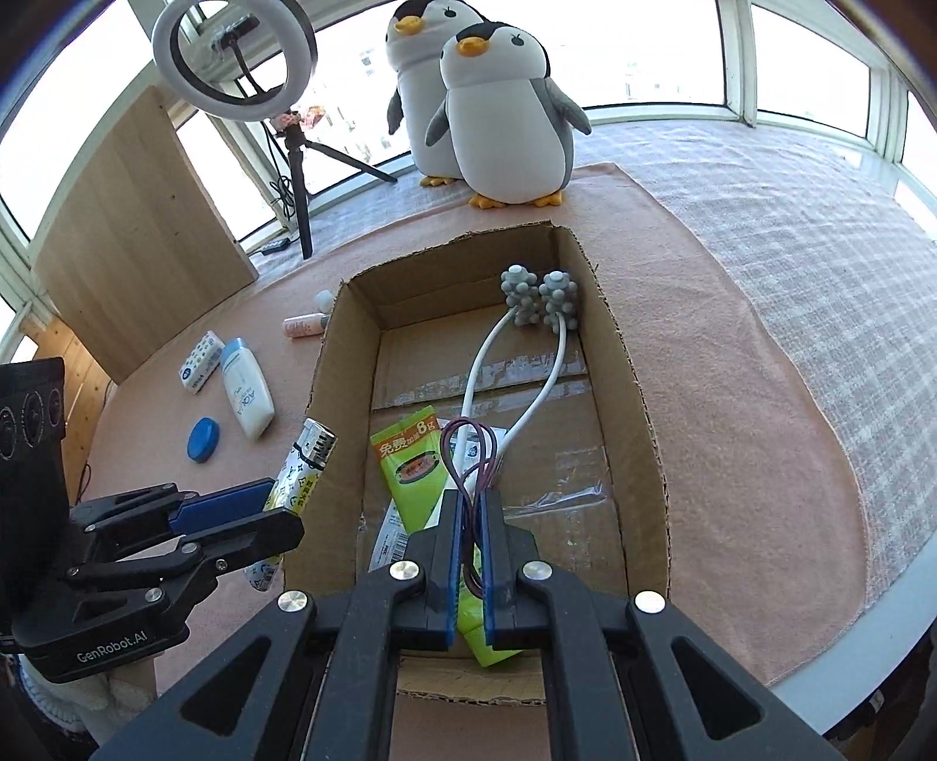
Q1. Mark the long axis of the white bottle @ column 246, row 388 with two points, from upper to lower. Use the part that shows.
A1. column 230, row 340 and column 264, row 436

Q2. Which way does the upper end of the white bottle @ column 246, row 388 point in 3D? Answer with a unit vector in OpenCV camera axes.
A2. [-0.62, -0.60, 0.50]

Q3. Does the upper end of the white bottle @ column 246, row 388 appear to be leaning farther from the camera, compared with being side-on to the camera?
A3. yes

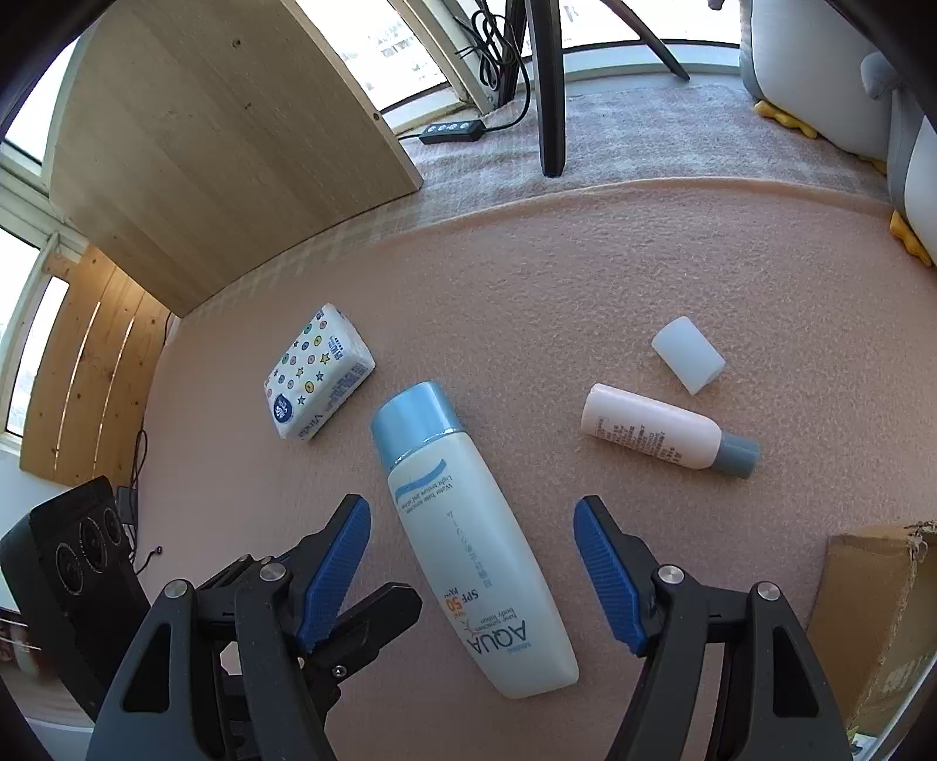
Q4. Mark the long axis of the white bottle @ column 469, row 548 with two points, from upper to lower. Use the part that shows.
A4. column 397, row 393 and column 549, row 696

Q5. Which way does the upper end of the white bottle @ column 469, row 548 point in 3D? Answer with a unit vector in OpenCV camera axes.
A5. [-0.43, -0.78, 0.45]

